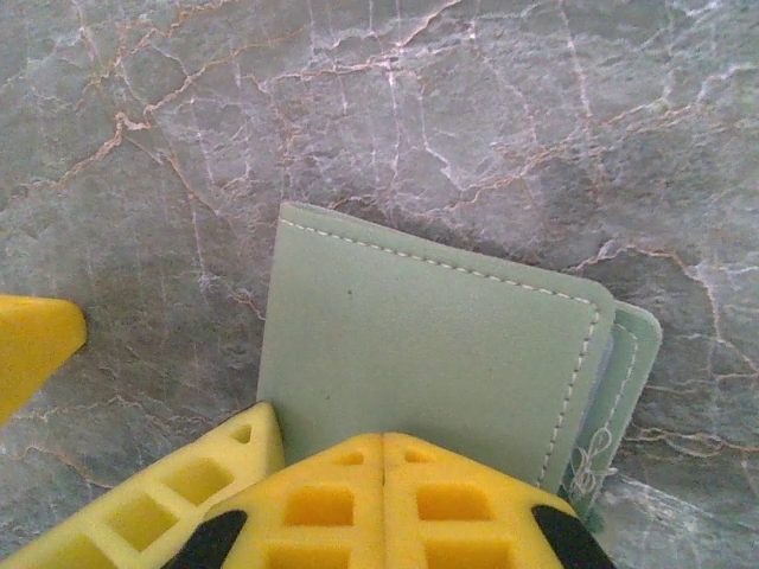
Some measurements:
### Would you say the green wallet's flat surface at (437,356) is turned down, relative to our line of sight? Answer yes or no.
yes

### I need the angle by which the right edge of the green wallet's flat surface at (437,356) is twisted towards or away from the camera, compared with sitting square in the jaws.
towards the camera by 26°

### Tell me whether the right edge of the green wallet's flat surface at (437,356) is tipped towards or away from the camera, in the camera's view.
towards the camera

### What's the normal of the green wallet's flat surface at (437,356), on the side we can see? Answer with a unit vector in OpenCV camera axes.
(-0.44, 0.19, -0.88)

